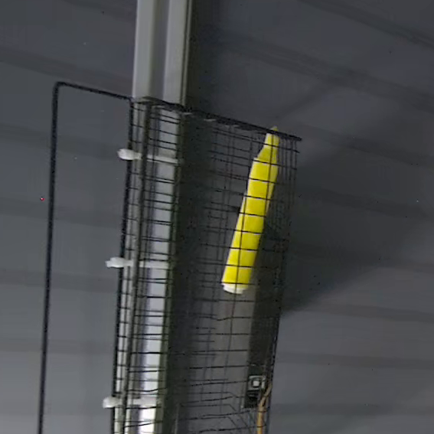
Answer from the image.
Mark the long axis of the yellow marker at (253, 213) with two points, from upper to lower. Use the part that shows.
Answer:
(274, 134) and (232, 293)
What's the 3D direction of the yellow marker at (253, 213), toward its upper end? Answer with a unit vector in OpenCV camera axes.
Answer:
x=0.25, y=-0.96, z=-0.10
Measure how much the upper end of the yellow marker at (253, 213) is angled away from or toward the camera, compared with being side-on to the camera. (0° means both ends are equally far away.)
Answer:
Toward by 5 degrees
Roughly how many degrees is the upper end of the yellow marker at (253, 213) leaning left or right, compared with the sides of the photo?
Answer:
Right by 15 degrees
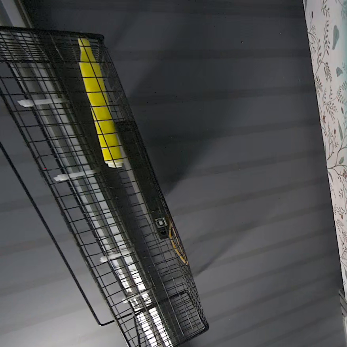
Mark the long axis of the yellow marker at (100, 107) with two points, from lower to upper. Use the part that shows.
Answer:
(116, 167) and (81, 38)
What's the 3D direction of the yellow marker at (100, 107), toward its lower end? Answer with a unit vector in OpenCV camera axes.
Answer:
x=0.13, y=0.99, z=0.08
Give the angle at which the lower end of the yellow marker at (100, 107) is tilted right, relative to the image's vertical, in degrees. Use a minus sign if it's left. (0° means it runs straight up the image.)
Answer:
15
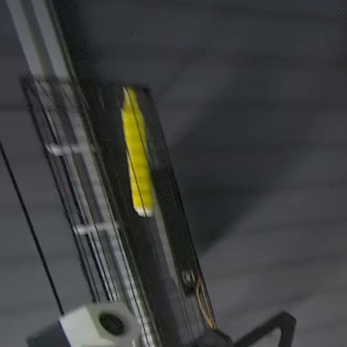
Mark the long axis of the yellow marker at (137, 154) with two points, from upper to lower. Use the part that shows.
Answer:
(128, 88) and (144, 216)
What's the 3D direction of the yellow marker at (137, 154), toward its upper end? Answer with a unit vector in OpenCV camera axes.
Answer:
x=-0.02, y=-1.00, z=0.07
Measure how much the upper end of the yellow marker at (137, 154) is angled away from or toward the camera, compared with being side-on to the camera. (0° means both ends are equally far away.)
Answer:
Away by 5 degrees
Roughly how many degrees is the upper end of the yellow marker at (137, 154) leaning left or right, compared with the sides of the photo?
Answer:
Left by 7 degrees
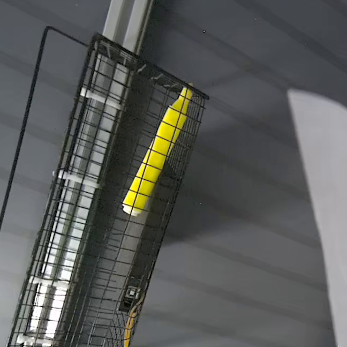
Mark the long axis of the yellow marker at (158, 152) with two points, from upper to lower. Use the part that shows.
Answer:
(189, 89) and (129, 214)
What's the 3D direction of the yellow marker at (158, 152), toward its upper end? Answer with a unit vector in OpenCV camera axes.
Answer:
x=0.46, y=-0.89, z=-0.06
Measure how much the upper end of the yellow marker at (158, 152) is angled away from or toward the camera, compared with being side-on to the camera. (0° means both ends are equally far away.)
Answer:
Toward by 2 degrees
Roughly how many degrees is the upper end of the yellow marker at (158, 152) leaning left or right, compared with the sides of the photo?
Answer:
Right by 26 degrees
